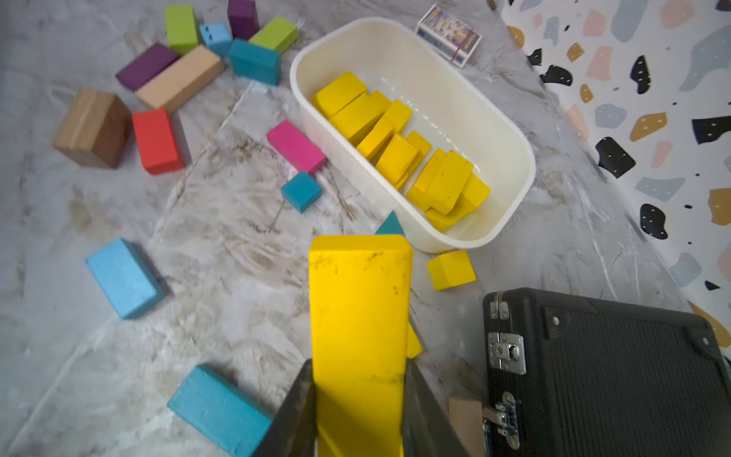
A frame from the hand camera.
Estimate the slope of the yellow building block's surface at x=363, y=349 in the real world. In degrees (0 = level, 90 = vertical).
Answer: 32 degrees.
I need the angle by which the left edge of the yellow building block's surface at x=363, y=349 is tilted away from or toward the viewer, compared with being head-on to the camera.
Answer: Toward the viewer by 2 degrees.
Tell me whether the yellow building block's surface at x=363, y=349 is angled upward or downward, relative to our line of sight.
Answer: Downward.
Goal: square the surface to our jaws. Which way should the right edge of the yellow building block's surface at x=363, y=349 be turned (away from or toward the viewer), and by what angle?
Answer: Turn it toward the viewer by 2 degrees.
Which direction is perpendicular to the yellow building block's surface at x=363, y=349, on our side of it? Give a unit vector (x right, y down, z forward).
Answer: x=0.04, y=0.19, z=-0.98
